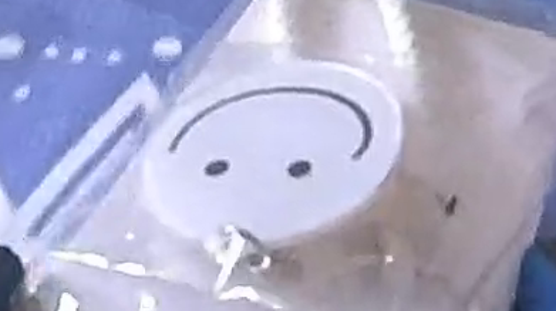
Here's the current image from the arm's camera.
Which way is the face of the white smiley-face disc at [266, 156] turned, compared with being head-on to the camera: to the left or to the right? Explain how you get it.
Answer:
Normal (right, down, forward): (-0.19, -0.73, -0.66)
Result: To the left
